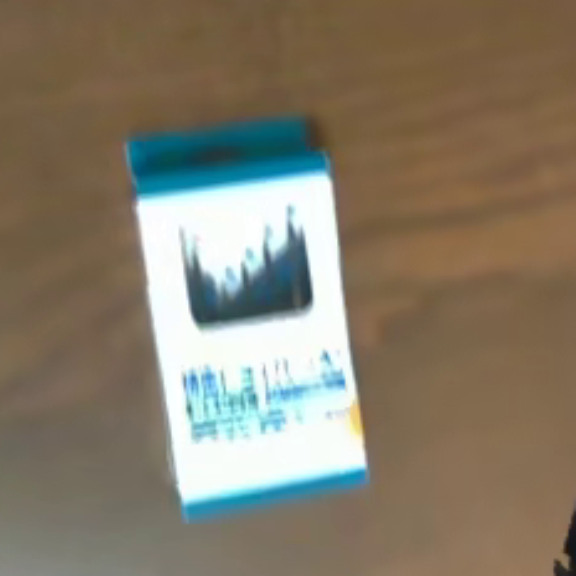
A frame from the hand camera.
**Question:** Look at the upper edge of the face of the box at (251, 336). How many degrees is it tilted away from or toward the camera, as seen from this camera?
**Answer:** 8° toward the camera

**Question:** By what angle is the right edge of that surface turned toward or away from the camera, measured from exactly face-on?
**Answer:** 12° away from the camera

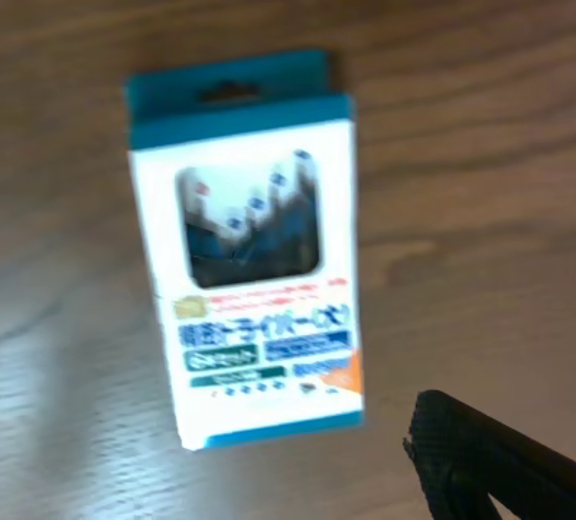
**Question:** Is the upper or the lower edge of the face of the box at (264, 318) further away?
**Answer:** the lower edge

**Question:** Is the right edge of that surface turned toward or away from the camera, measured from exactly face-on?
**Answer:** away from the camera

